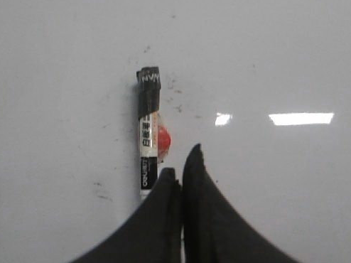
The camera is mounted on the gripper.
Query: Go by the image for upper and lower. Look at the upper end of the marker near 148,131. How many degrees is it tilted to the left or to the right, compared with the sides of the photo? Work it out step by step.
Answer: Ends: upper 149,66; lower 148,198
Result: 0°
